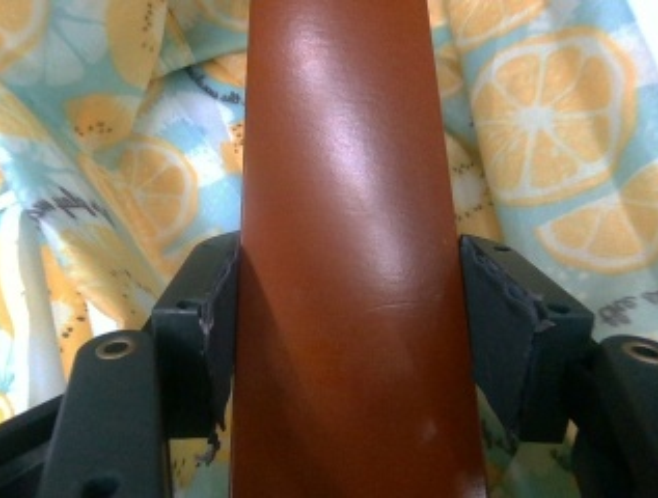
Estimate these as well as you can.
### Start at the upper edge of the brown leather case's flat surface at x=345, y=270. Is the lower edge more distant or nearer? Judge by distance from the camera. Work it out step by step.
Normal (right, down, forward): (0.04, -0.29, -0.95)
Result: Nearer

